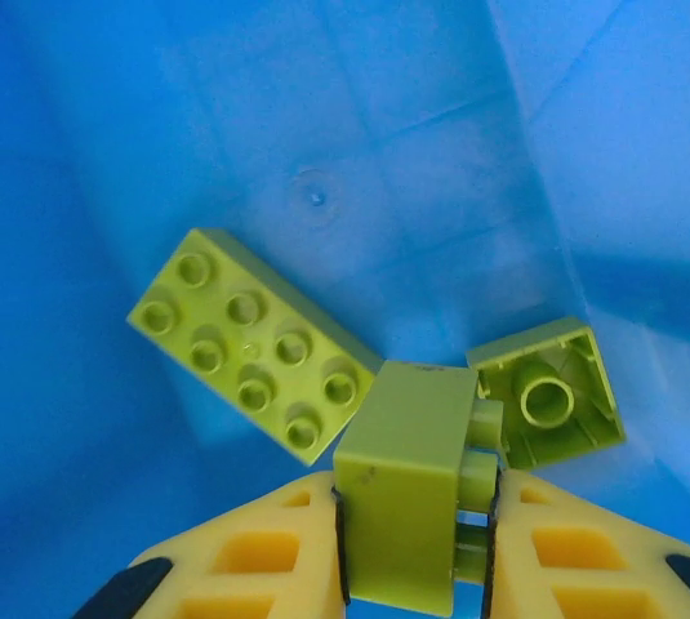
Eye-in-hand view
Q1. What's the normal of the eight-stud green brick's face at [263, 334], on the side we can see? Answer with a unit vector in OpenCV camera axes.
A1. (-0.20, 0.13, -0.97)

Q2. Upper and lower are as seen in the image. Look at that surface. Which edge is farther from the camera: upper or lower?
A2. lower

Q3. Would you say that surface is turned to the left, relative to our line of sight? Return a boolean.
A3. true

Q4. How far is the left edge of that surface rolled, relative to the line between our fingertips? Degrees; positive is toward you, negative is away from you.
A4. -4

